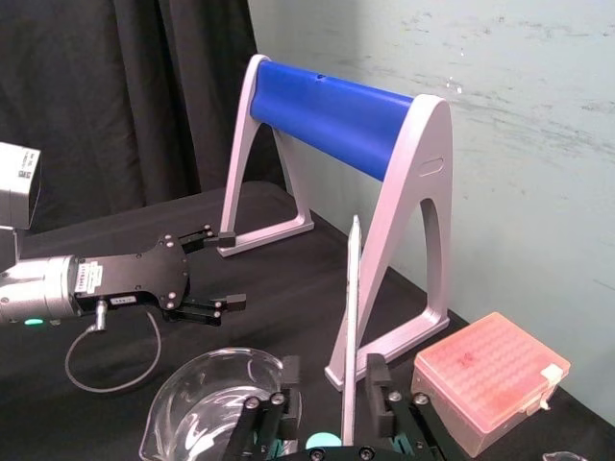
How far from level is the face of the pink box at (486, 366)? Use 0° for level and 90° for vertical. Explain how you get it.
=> Normal (right, down, forward): [-0.02, -0.85, -0.53]
Up: [-0.01, -0.85, -0.52]
Result: 1°.
